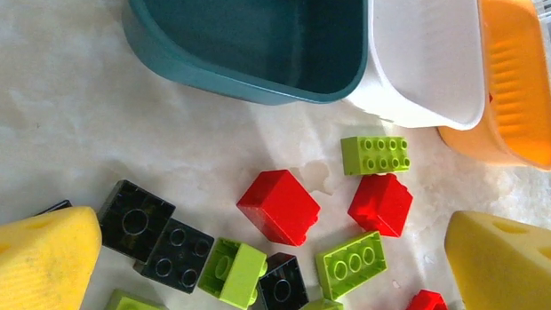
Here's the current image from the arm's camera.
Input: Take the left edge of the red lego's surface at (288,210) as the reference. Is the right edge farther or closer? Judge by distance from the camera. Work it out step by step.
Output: Normal (right, down, forward): (0.55, -0.08, -0.83)
Result: Farther.
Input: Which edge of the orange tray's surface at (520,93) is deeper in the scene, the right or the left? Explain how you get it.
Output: Normal (right, down, forward): (-0.75, -0.21, -0.62)
Result: Left.
